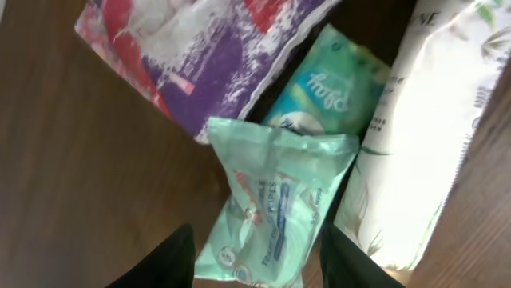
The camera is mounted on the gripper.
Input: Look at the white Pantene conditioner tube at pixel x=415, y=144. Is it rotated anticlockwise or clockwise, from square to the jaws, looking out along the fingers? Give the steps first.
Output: Ends: upper x=469, y=0; lower x=369, y=265
Axis, lower to upper (right, down, forward): x=0.27, y=-0.95, z=-0.15
Fingers: x=0.00, y=-0.42, z=0.91
Result: Clockwise.
